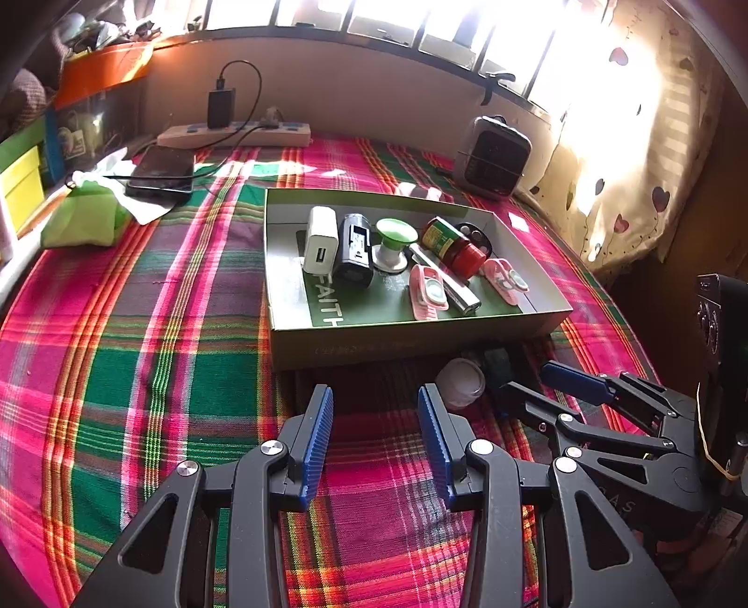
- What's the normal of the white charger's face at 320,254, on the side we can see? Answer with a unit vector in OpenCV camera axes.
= (0.18, 0.71, -0.68)
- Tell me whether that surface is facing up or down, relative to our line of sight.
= Down.
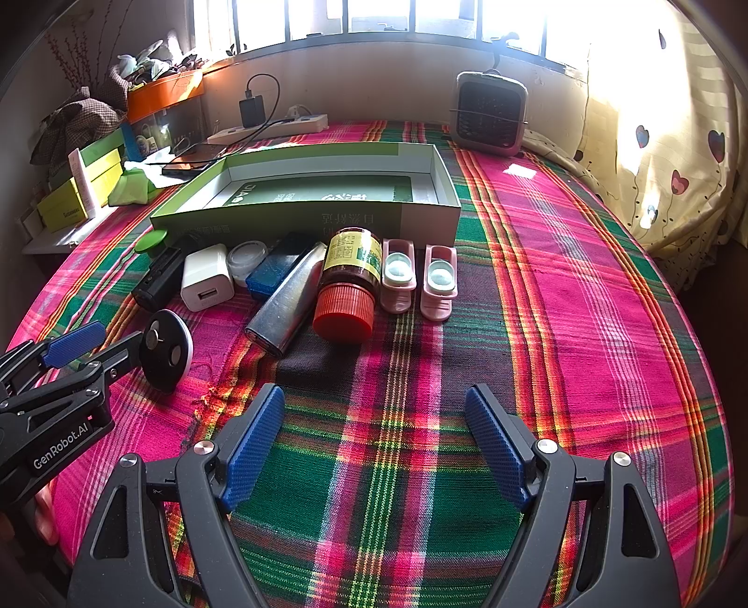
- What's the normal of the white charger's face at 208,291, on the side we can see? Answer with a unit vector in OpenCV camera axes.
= (0.38, 0.60, -0.70)
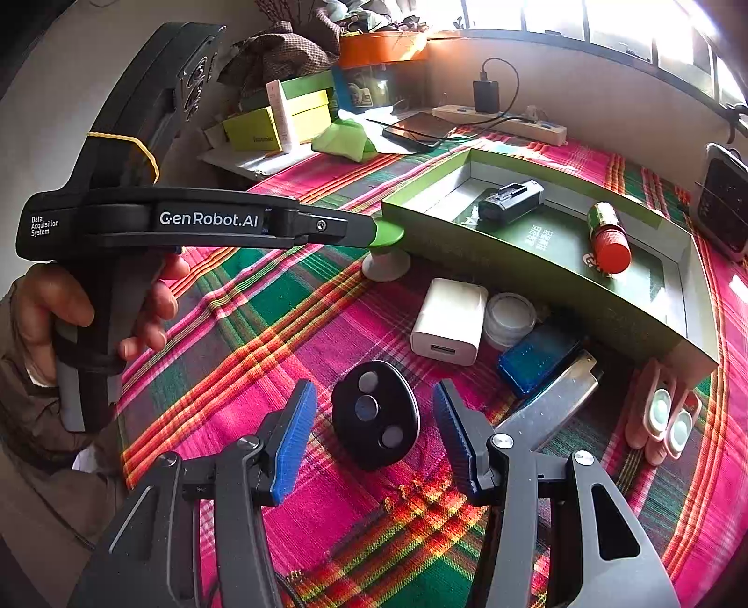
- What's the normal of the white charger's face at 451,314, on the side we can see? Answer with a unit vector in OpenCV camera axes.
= (-0.12, -0.69, -0.72)
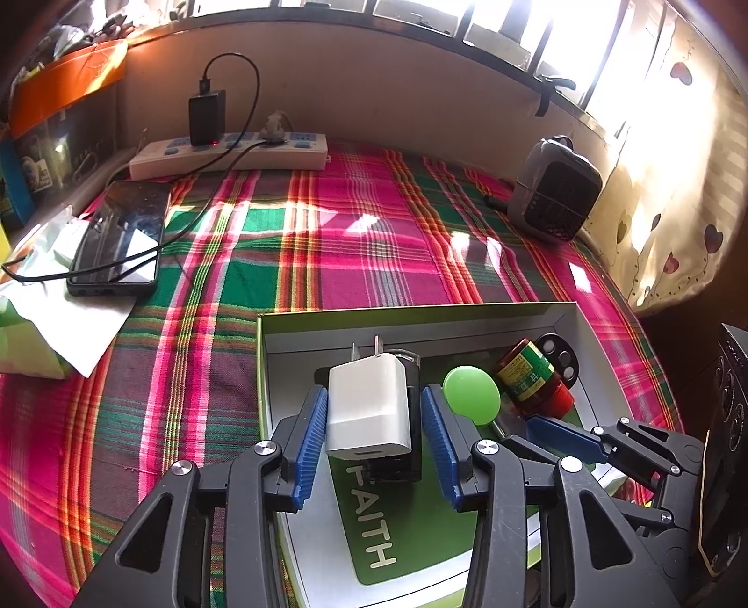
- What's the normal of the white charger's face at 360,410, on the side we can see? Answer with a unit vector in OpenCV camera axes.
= (-0.37, -0.62, -0.70)
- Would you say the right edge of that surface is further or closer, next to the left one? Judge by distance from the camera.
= Closer.
